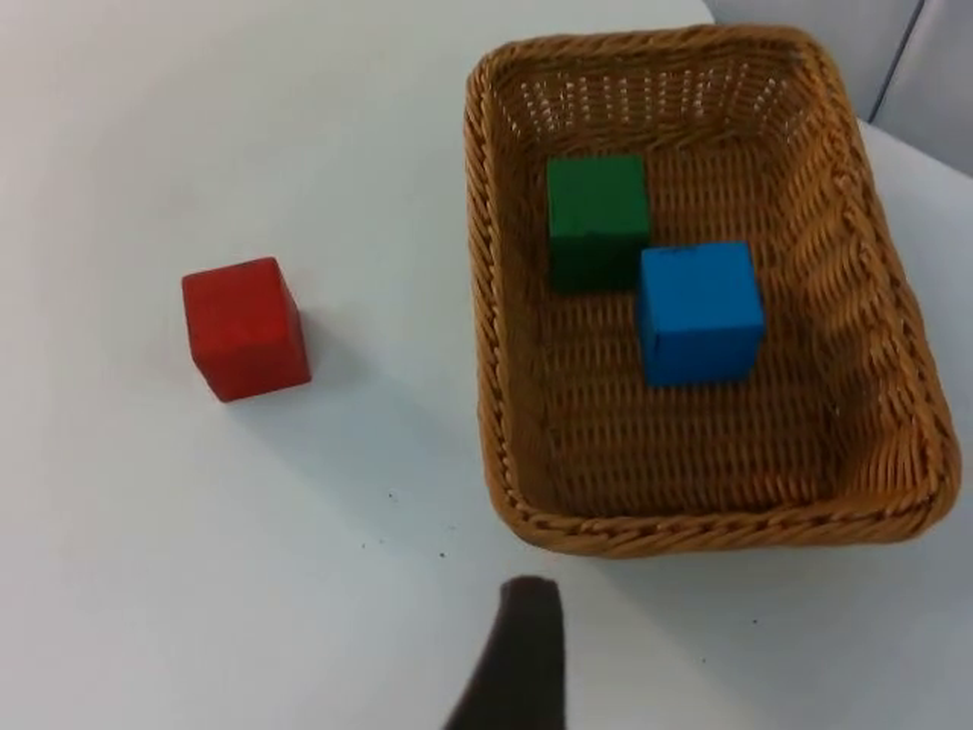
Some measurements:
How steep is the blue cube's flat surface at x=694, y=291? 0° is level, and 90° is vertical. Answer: 1°.
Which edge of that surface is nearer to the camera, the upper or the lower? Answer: Lower.
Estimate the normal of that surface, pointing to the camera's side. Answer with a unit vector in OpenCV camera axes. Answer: x=-0.05, y=-0.51, z=-0.86
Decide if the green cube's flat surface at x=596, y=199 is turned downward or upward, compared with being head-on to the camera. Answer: Up.
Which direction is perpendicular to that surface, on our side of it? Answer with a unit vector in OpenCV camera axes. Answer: x=-0.04, y=-0.49, z=-0.87
